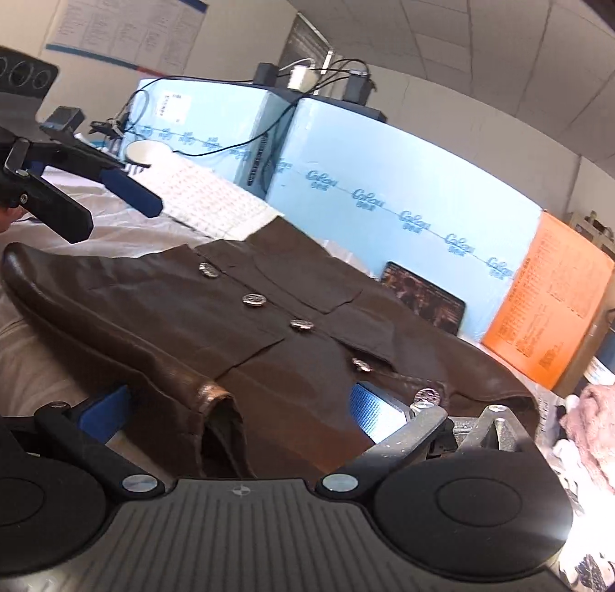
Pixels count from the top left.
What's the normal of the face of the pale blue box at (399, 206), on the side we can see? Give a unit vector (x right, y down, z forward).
(-0.23, 0.23, -0.95)
